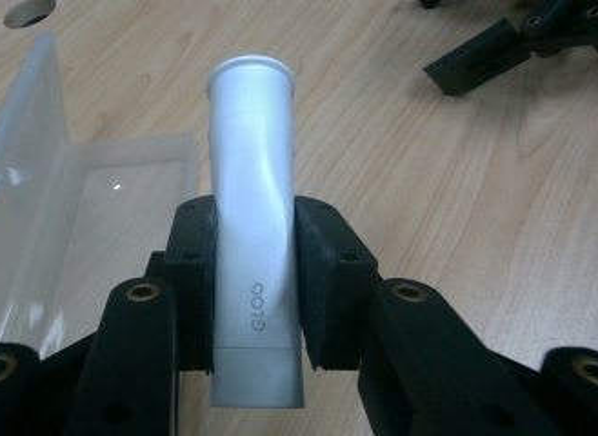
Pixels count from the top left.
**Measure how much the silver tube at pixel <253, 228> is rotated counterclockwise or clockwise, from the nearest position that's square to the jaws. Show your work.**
Ends: upper <248, 55>; lower <258, 406>
Axis, lower to upper (right, down, forward): x=-0.06, y=-0.95, z=0.30
Fingers: x=-0.19, y=-0.32, z=0.93
Result: 0 degrees

